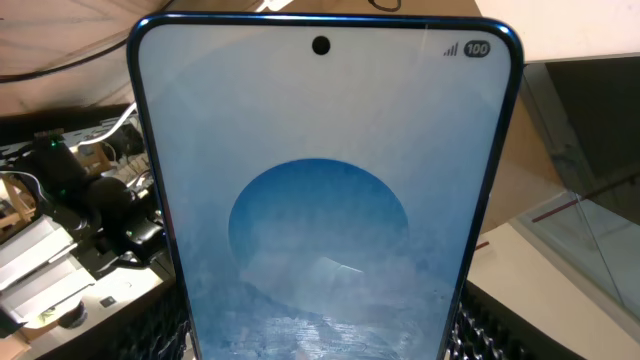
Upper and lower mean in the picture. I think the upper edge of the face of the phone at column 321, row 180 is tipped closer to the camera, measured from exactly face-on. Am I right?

Yes

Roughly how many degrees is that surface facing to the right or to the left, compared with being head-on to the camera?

2 deg to the left

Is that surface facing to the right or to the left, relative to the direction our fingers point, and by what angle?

1 deg to the left

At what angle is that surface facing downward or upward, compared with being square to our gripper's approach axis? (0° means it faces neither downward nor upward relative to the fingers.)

3 deg upward

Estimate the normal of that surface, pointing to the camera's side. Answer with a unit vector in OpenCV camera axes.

[-0.03, 0.40, -0.92]

